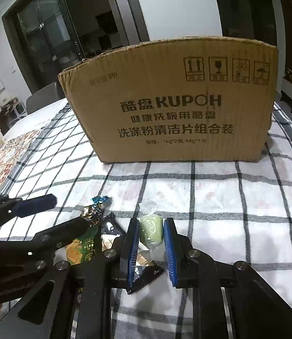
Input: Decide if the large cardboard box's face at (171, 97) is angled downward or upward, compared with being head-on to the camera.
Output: Down.
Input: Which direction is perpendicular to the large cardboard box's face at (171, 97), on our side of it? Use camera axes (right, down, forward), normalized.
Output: [-0.19, 0.76, -0.62]
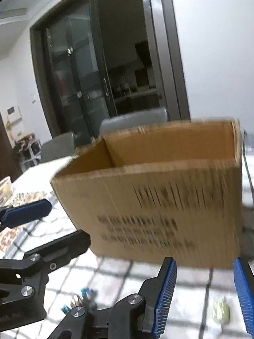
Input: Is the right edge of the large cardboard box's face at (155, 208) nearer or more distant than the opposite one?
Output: Nearer.
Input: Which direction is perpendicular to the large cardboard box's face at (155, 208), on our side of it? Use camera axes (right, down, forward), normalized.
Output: [-0.44, 0.51, -0.74]
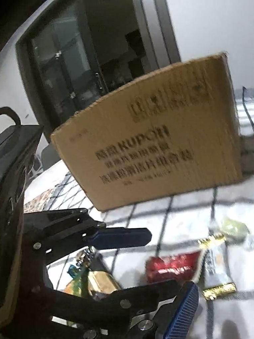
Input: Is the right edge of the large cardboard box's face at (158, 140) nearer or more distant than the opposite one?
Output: Nearer.
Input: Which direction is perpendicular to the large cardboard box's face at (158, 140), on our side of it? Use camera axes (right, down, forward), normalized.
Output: [-0.36, 0.59, -0.72]
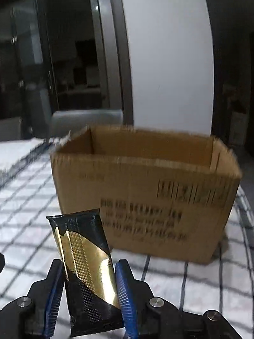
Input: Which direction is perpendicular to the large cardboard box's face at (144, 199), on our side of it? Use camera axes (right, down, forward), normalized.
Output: [-0.22, 0.45, -0.87]
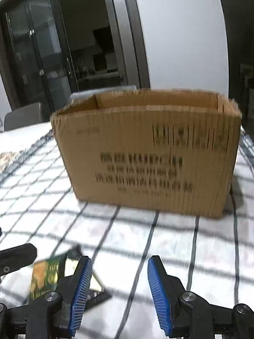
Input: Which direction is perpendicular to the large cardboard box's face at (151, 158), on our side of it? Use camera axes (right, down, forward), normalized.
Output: [-0.30, 0.55, -0.78]
